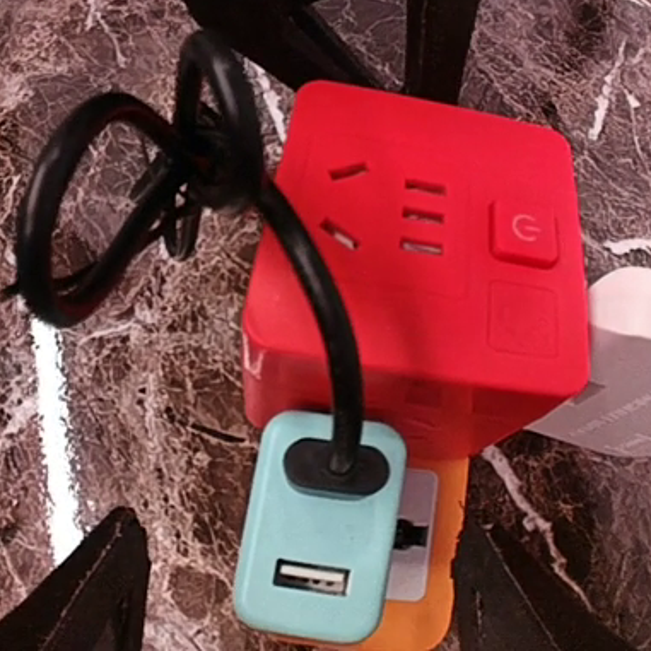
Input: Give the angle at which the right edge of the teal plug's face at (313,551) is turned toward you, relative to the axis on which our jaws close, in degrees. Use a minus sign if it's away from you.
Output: 0
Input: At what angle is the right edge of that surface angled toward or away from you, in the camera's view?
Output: Away from me by 1 degree.
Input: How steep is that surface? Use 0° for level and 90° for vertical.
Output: 2 degrees.
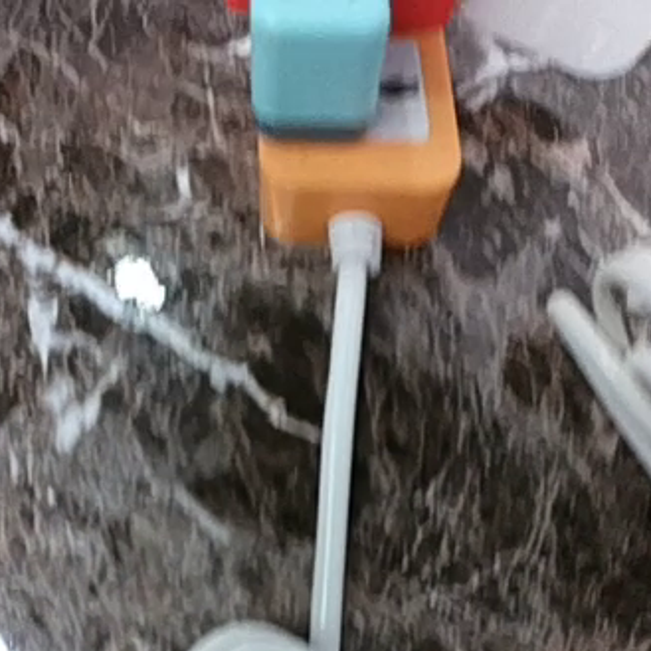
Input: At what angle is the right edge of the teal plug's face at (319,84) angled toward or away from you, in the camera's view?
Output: Away from me by 7 degrees.
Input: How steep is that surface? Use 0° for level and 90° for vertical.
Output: 88 degrees.
